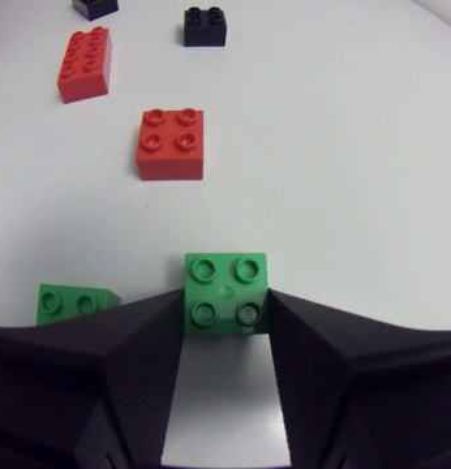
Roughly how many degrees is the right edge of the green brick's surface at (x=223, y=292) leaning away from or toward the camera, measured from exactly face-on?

Toward by 1°.

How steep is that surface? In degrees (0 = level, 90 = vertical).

5°.

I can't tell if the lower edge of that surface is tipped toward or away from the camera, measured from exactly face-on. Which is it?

Toward.

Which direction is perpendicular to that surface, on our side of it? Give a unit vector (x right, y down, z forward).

[-0.02, -0.35, -0.94]

